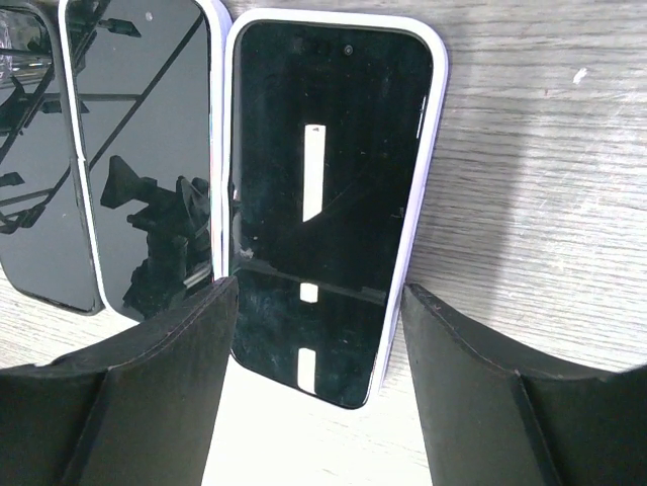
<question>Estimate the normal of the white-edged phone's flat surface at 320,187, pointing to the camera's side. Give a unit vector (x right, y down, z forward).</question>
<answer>x=-0.36, y=0.34, z=-0.87</answer>
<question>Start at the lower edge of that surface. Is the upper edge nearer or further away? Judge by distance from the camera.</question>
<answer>nearer</answer>
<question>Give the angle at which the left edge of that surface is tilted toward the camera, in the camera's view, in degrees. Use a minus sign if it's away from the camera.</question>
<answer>-22</answer>
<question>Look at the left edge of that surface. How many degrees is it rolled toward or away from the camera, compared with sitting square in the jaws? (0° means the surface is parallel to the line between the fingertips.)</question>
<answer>21° away from the camera</answer>
